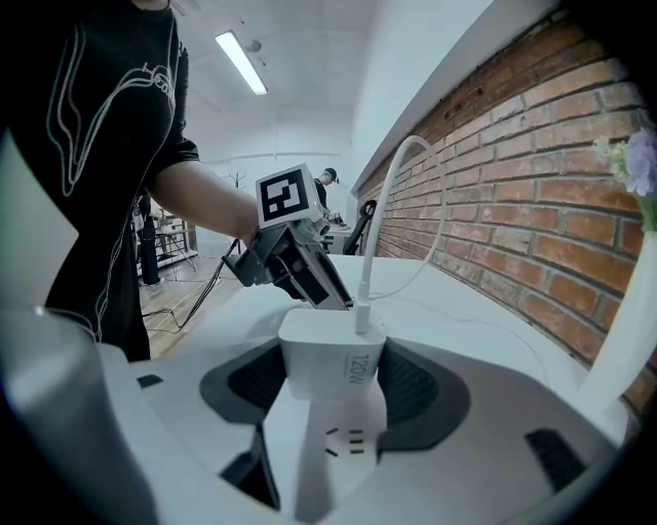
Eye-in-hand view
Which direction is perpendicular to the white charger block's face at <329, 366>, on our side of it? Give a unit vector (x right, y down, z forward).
[-0.08, 0.32, -0.95]
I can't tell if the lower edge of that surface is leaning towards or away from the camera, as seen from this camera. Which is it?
away
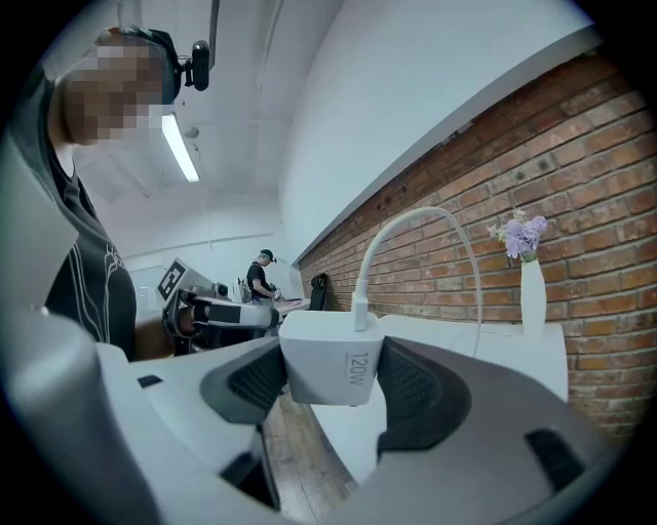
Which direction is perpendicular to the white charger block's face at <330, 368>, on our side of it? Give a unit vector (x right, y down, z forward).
[-0.03, 0.21, -0.98]
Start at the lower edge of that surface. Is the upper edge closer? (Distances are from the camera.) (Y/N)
Y
